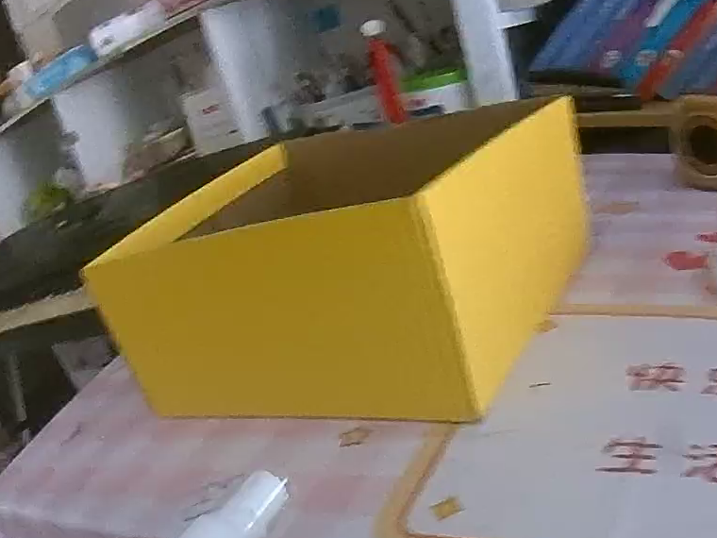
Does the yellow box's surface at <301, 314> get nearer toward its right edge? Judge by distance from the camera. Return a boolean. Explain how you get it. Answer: Normal (right, down, forward): [-0.47, 0.45, -0.76]
Result: True
